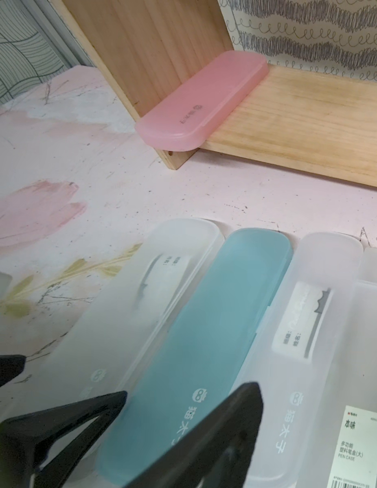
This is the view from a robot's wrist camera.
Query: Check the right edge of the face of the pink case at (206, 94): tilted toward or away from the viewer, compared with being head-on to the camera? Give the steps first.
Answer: Normal (right, down, forward): [-0.44, -0.59, -0.67]
Result: Toward
